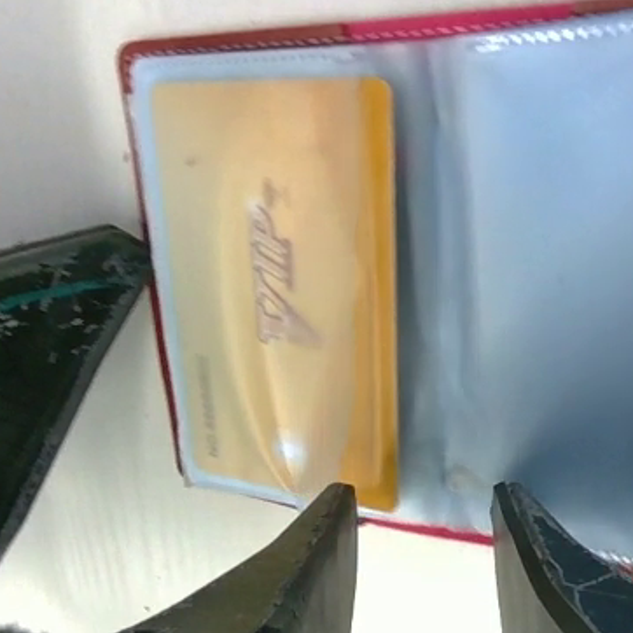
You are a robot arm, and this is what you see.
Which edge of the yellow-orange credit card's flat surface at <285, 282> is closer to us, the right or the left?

the right edge

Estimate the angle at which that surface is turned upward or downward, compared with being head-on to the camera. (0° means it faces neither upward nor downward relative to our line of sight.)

downward by 14 degrees

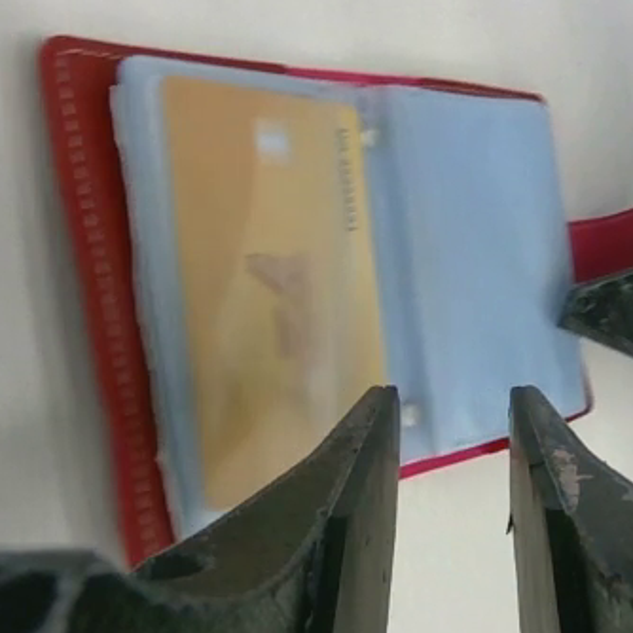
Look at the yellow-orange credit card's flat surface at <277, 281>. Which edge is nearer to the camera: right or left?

the left edge

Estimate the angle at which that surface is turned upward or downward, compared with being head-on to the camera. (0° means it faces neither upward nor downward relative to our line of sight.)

upward by 6 degrees

